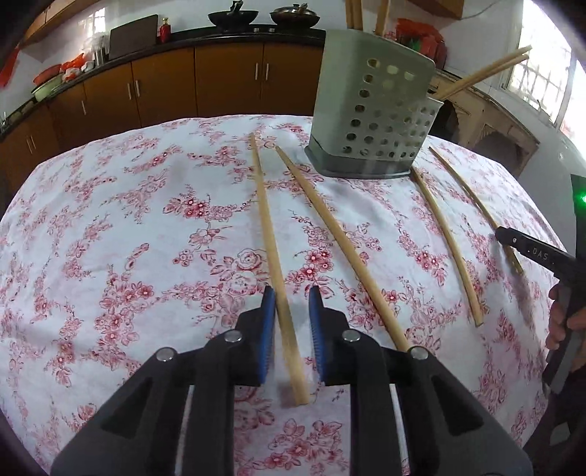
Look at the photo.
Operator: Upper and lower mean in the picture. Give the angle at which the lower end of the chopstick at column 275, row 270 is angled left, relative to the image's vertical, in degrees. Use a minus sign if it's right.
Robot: -11
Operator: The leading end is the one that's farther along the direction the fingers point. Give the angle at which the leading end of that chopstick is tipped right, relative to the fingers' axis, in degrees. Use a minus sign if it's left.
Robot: -14
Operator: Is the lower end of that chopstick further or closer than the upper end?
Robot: Closer
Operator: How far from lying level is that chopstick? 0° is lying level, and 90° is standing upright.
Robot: 0°
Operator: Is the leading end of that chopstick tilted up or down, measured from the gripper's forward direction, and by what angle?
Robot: Up by 37°
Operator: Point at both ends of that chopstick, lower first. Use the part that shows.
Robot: column 304, row 404 and column 252, row 133
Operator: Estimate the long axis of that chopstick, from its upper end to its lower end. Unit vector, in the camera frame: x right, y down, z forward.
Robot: [0.20, 0.78, -0.60]
